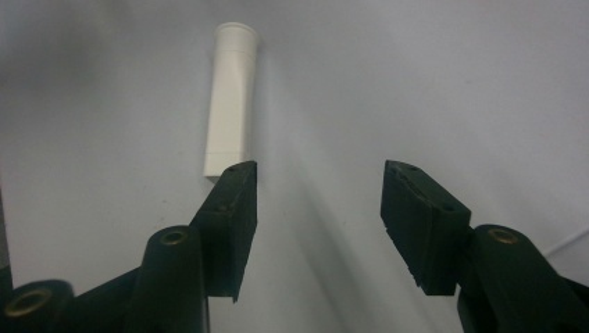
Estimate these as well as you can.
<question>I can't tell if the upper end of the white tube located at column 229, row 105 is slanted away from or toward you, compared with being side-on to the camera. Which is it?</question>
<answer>Away</answer>
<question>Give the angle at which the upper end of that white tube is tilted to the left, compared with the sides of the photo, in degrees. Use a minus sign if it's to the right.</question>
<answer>-5</answer>
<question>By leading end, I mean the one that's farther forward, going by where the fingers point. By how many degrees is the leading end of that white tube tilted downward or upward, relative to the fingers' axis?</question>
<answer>Up by 52°</answer>
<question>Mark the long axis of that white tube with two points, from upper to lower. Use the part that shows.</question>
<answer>column 237, row 22 and column 222, row 181</answer>
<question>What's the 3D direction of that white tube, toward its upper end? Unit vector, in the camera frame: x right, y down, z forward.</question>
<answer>[0.00, -0.94, 0.35]</answer>
